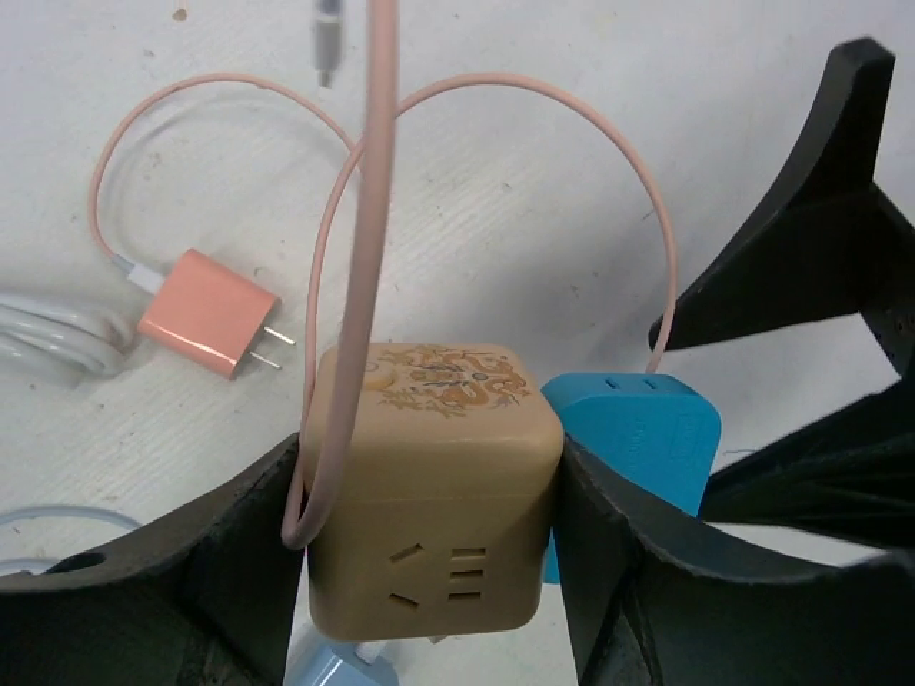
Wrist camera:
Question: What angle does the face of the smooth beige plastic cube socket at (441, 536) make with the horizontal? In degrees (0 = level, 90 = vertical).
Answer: 22 degrees.

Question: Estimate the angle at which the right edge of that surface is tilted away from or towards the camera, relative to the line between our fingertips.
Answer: Away by 9 degrees.

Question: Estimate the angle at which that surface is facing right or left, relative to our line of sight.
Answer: Right by 10 degrees.

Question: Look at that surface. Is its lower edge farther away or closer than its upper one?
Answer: Farther away.

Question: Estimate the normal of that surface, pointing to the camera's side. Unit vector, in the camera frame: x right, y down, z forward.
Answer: [0.16, 0.31, -0.94]

